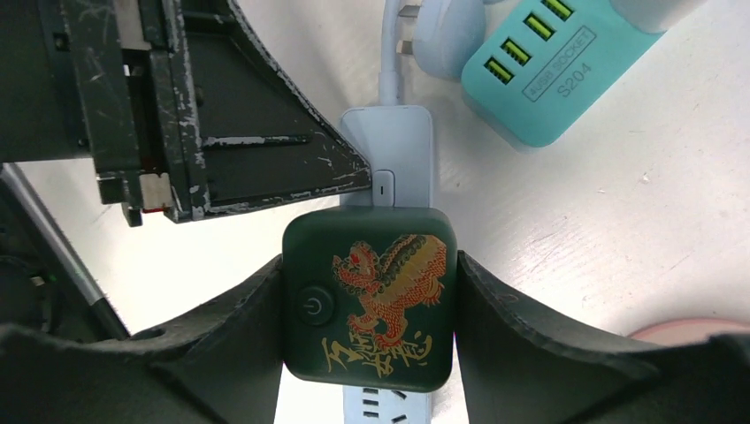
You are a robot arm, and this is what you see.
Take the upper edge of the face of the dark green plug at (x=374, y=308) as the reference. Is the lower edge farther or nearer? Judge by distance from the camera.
farther

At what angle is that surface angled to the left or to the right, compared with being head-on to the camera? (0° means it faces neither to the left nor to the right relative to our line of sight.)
left by 9°

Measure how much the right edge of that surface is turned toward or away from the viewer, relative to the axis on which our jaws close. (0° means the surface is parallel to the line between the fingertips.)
toward by 9°

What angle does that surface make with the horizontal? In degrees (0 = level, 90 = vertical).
6°

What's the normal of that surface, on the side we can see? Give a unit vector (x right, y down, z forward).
x=-0.15, y=0.08, z=-0.98

